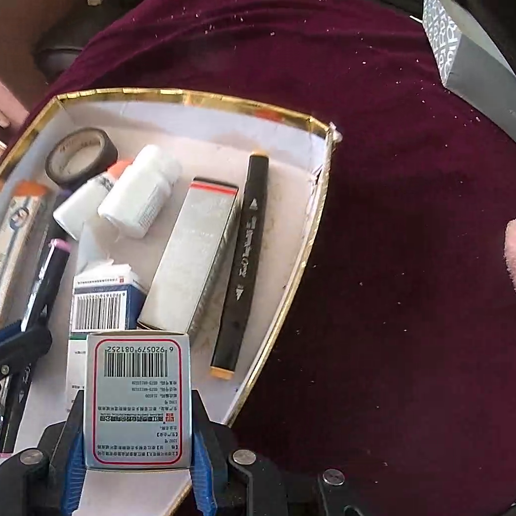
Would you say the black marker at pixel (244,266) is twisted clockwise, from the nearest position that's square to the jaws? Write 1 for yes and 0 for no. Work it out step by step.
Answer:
Ends: upper (259,153); lower (220,378)
Axis, lower to upper (right, down, forward): x=0.17, y=-0.92, z=0.36
Fingers: x=-0.38, y=-0.04, z=0.92
Result: 1
